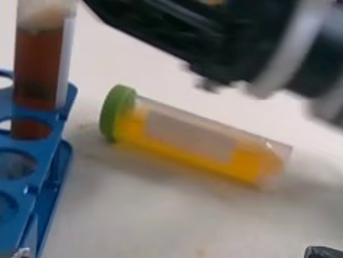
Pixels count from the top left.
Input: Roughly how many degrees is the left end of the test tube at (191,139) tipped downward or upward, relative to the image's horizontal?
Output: 19° up.
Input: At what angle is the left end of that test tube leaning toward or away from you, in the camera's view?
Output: 7° away.
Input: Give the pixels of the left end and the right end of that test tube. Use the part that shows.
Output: (102,109) and (283,170)
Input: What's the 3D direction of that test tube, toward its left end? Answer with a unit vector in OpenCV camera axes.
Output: x=-0.94, y=-0.31, z=0.16
